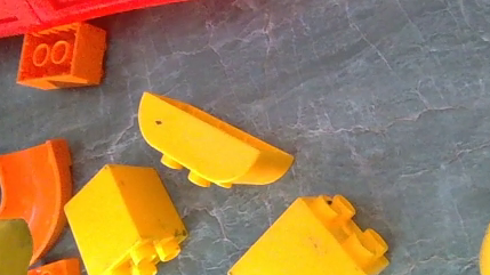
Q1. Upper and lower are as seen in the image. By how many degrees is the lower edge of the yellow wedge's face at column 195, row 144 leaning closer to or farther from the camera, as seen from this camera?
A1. Closer by 8 deg

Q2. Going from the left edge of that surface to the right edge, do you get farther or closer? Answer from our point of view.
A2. Closer

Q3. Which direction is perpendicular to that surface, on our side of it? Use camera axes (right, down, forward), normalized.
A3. x=-0.50, y=-0.12, z=-0.86

